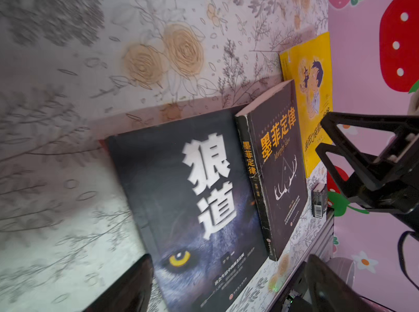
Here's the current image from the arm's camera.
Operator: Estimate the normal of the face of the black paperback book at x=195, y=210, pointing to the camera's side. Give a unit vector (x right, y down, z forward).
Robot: x=0.58, y=0.09, z=-0.81
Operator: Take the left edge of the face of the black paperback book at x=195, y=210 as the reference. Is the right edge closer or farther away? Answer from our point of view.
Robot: Farther away.
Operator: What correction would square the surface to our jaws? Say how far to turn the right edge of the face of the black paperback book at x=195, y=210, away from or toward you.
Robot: Turn it toward me by 43°.
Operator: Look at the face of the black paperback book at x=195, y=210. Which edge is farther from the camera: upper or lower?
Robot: Lower.
